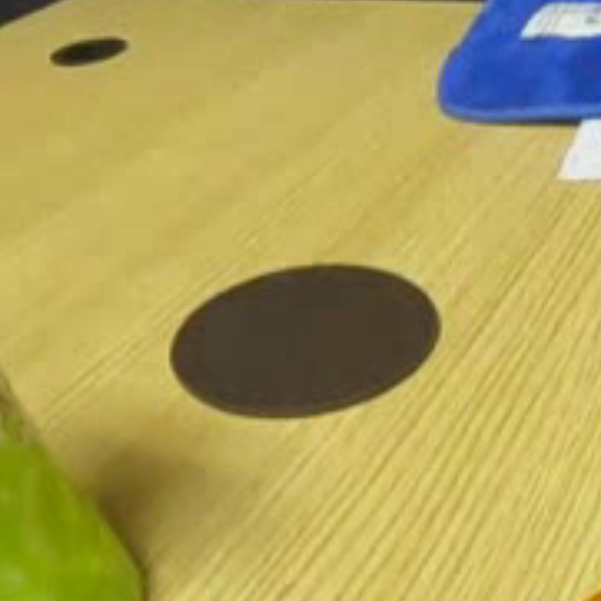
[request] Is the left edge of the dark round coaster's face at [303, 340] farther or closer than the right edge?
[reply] farther
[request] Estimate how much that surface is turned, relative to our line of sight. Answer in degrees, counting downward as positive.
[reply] -56
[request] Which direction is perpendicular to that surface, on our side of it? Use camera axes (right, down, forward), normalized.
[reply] x=-0.16, y=-0.84, z=-0.52
